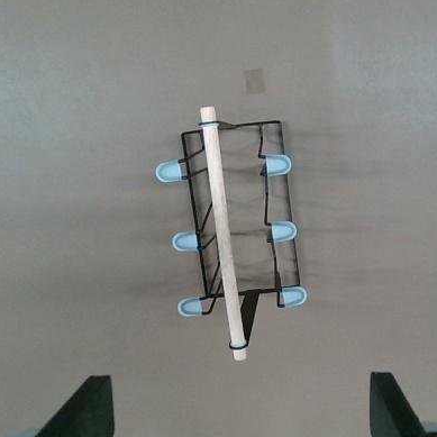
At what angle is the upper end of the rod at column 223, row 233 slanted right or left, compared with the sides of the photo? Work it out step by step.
Ends: upper column 207, row 106; lower column 240, row 360
Result: 7° left

